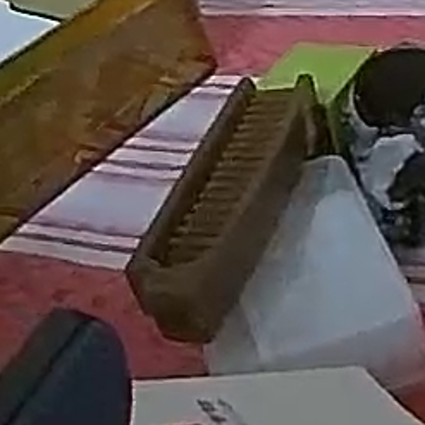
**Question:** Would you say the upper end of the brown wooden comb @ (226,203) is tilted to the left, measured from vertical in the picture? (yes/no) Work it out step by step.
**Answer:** Ends: upper (301,76); lower (154,331)
Result: no

